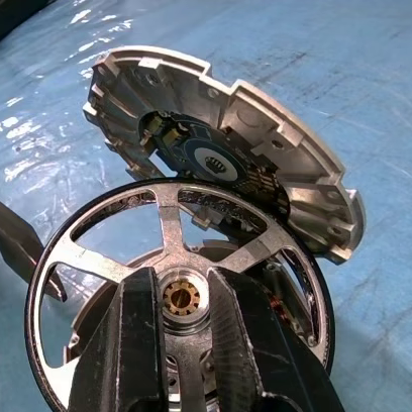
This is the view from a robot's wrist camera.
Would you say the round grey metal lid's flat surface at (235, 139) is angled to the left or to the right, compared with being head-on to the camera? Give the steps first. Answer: Normal (right, down, forward): (-0.60, 0.70, -0.38)
Result: Left.
